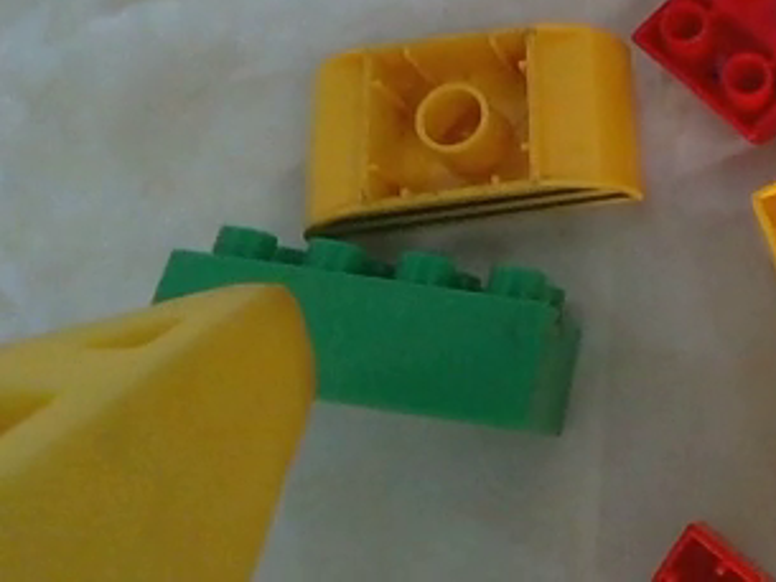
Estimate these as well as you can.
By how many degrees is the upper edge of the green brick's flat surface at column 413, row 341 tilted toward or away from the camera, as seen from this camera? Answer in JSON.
{"direction": "away", "degrees": 4}

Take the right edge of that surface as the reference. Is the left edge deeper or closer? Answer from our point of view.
deeper

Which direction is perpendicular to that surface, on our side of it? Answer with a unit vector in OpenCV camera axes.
[-0.35, -0.11, -0.93]

